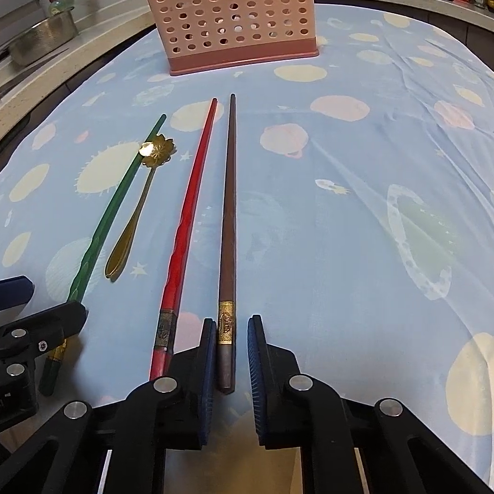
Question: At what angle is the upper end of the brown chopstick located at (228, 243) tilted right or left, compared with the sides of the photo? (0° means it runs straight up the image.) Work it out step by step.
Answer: Ends: upper (233, 94); lower (224, 393)
Result: right by 2 degrees

